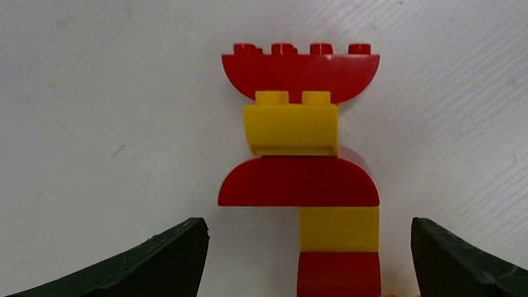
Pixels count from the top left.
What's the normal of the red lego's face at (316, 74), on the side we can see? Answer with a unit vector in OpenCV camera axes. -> (-0.07, 0.22, -0.97)
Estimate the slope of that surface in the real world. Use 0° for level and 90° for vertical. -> 7 deg
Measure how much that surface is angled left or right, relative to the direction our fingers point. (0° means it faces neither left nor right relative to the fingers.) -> 5 deg right
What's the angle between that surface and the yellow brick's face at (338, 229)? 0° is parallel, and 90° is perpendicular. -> 7 deg
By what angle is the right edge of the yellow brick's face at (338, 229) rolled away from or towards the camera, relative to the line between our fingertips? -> 2 deg towards
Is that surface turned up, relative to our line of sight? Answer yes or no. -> no
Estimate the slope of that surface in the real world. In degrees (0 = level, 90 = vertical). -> 7 deg
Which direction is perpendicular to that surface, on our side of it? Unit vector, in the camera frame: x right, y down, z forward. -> (-0.17, 0.28, -0.95)
